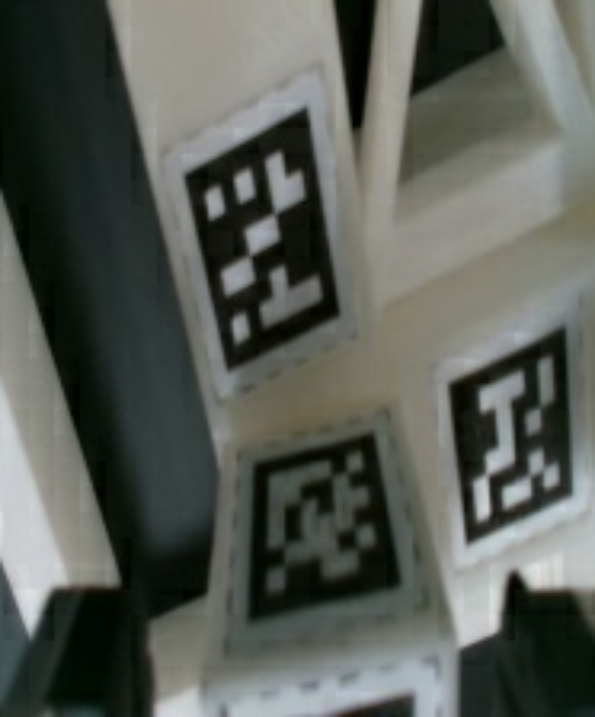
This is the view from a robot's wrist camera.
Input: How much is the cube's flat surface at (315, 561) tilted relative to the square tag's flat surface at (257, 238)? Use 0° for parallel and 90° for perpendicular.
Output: 89°
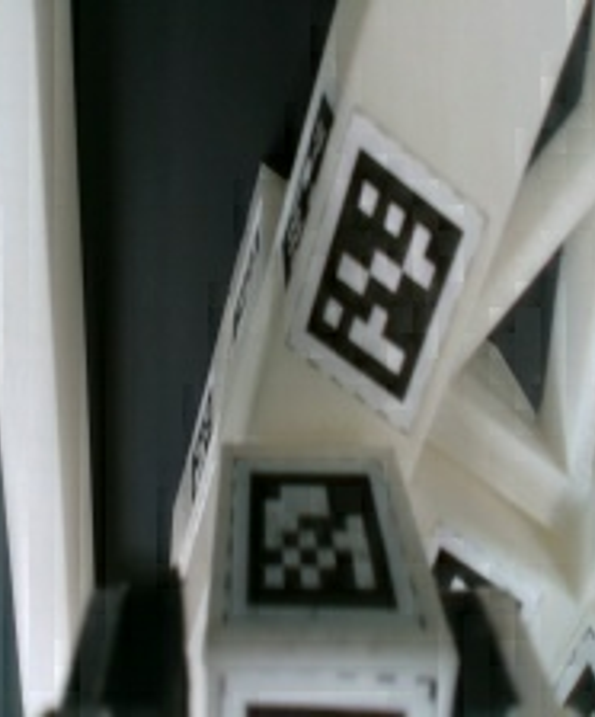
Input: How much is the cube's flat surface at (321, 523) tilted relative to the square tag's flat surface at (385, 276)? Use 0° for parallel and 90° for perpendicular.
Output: 88°
